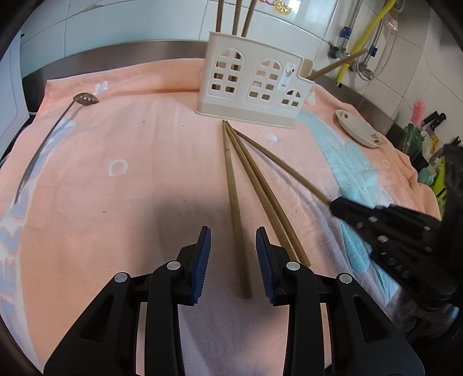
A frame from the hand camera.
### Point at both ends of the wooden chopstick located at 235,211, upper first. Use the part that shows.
223,122 and 247,298

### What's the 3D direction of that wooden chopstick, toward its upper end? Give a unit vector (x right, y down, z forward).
[-0.11, -0.78, 0.61]

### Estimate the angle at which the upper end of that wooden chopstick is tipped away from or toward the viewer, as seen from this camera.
40° away

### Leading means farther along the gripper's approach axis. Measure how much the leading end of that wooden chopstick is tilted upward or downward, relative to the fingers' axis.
36° up

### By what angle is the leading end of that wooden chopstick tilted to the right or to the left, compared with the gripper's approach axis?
8° left

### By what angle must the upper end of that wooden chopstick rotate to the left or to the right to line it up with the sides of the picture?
turn it 8° right

